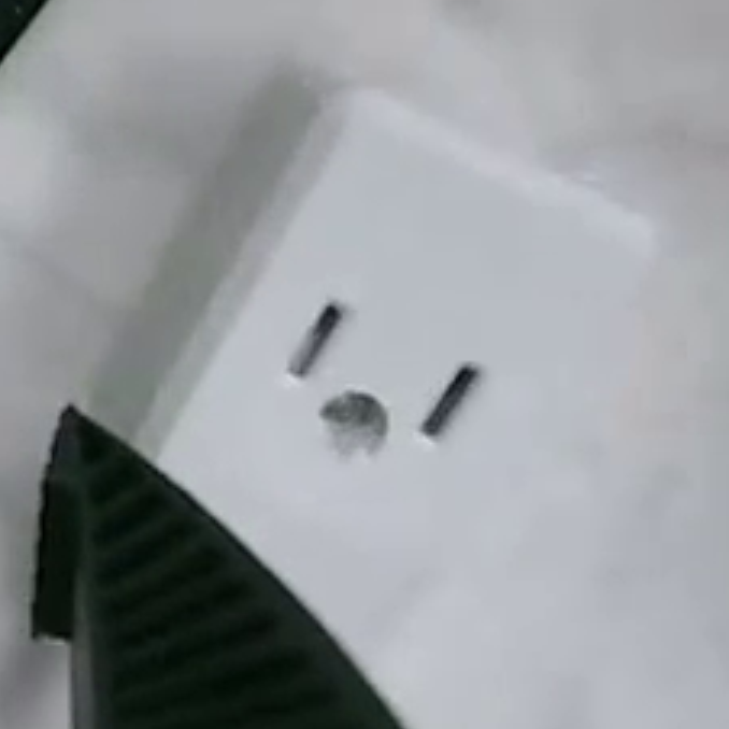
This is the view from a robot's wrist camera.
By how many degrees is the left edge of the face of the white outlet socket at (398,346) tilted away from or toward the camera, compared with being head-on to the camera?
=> 12 degrees toward the camera
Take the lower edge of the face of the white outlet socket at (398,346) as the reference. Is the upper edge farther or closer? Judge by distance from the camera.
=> Closer
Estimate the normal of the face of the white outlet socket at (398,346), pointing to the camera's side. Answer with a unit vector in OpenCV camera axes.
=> [0.18, 0.35, -0.92]
